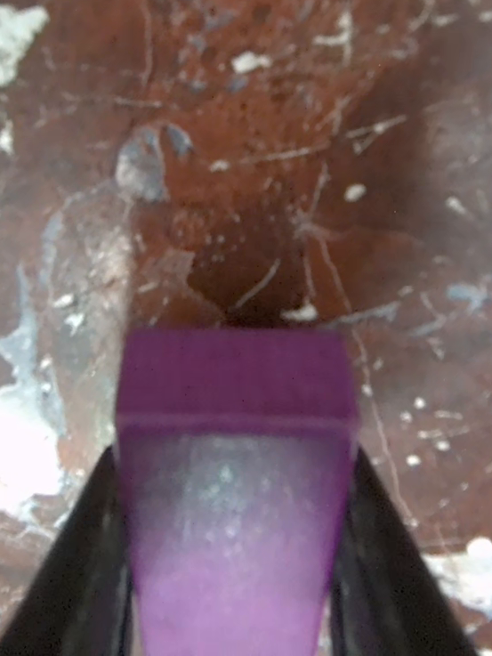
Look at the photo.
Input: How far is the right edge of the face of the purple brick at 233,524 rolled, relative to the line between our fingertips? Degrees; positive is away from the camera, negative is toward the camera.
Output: -1
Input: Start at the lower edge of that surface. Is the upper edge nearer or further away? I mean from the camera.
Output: Nearer
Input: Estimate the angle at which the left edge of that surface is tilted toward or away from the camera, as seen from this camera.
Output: 3 degrees away
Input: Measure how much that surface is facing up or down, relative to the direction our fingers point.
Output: 2 degrees down
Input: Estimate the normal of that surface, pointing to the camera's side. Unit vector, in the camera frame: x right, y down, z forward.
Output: (-0.01, 0.73, -0.69)
